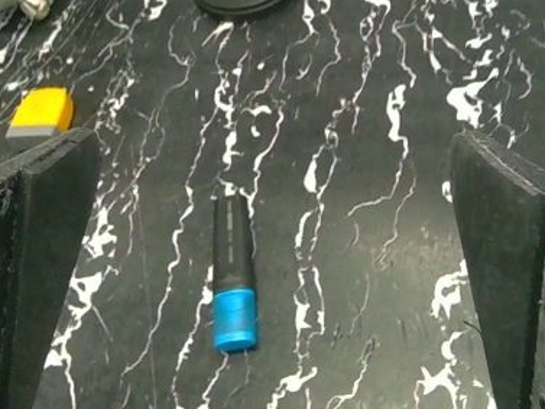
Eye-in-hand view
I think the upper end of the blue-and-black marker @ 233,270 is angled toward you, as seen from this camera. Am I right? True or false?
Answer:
False.
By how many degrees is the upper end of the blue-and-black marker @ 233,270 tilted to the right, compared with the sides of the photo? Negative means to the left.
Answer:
-2
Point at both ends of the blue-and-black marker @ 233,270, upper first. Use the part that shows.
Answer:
229,193 and 236,352
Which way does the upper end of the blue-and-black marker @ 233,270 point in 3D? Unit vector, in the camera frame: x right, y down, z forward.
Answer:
[-0.09, -0.84, 0.54]
